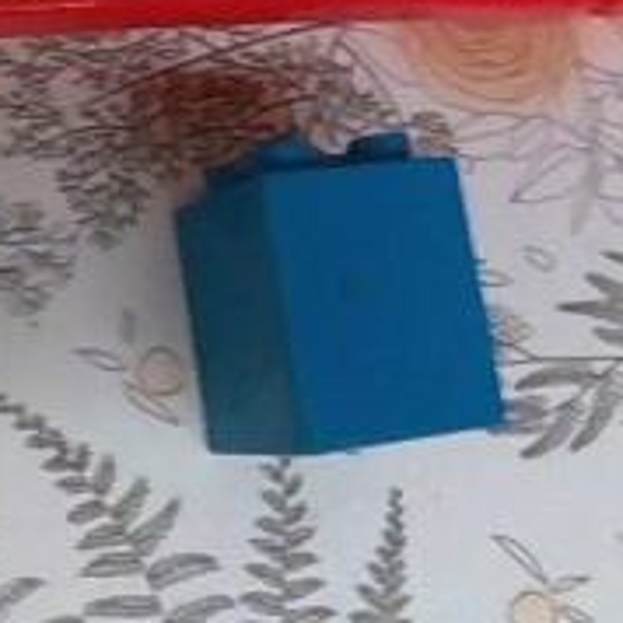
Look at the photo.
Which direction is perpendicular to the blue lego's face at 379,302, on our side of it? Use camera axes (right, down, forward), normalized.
(0.45, -0.09, -0.89)
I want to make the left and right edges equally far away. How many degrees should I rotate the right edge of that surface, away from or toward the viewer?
turn it toward the viewer by 30°
